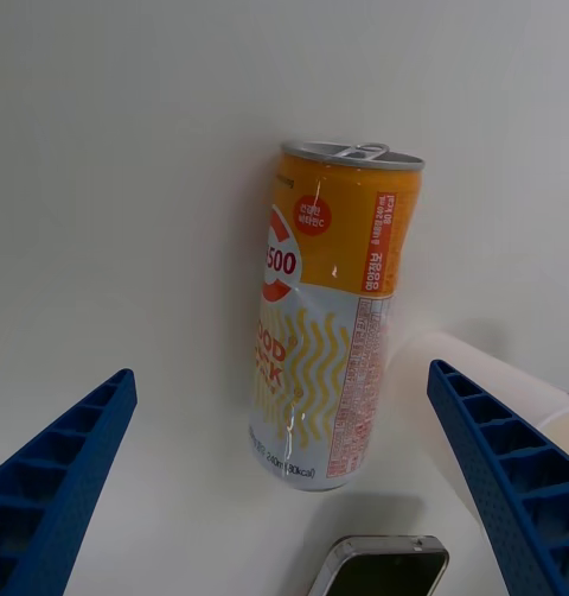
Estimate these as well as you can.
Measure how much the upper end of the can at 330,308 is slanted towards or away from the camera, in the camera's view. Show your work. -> Ends: upper 353,140; lower 304,489
Axis, lower to upper (right, down, forward): (0.10, -0.91, -0.40)
Result: Towards by 27°.
